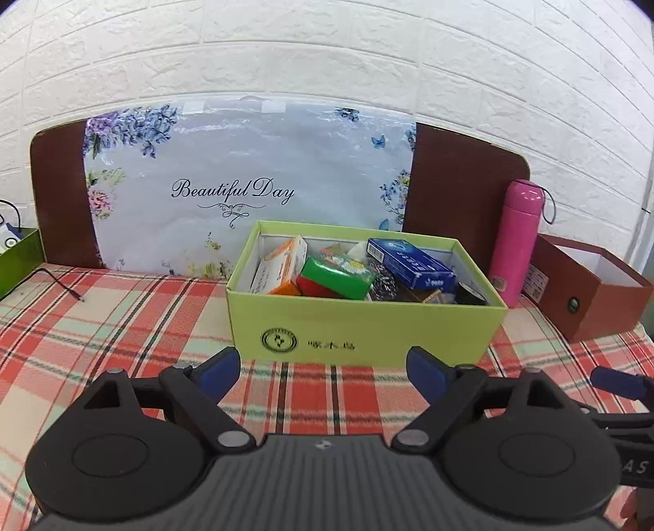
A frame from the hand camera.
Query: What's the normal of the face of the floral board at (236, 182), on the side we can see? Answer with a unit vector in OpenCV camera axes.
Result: (0.06, 0.46, -0.89)
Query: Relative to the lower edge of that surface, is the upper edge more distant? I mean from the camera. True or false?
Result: False
